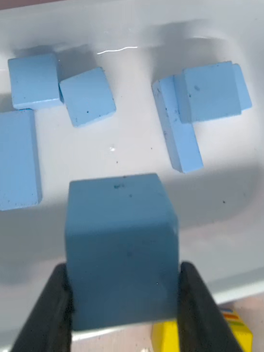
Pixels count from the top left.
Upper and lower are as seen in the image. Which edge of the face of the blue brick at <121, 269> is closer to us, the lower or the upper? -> Upper
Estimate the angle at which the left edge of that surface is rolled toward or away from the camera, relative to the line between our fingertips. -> Toward by 4°
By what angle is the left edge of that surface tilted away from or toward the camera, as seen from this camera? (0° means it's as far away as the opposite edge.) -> Toward by 4°
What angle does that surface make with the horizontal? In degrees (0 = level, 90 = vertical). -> 10°
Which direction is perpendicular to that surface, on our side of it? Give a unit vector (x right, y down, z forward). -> [0.09, 0.30, -0.95]
